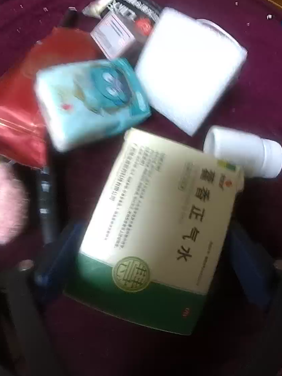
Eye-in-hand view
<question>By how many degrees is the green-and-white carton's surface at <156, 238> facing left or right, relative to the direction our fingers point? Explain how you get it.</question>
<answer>Normal (right, down, forward): x=0.04, y=-0.31, z=-0.95
Fingers: x=0.05, y=-0.37, z=0.93
Result: 6° right.</answer>
